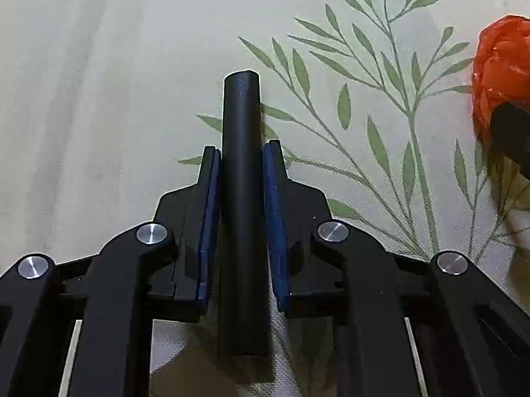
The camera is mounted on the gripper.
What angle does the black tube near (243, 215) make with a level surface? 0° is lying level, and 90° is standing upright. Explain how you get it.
Ends: upper (239, 71); lower (247, 357)
Axis, lower to upper (right, down, forward): (-0.05, -0.94, 0.33)
Up: (0.06, -0.32, -0.95)
Result: 1 degree
